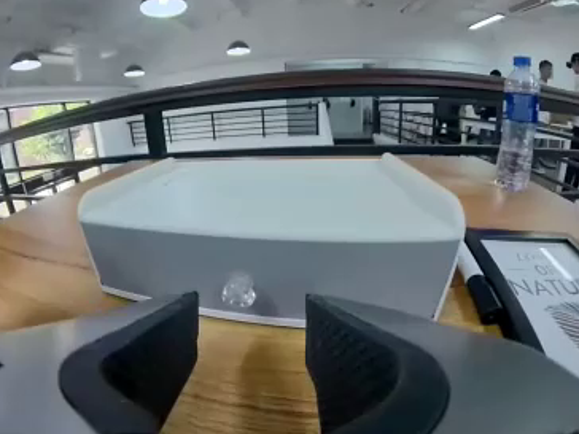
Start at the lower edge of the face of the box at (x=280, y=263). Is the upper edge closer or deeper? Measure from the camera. closer
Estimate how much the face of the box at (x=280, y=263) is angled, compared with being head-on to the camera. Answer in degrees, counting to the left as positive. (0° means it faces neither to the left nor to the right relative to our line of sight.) 7
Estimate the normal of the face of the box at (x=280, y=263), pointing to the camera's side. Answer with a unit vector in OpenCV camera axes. (-0.05, 0.43, -0.90)
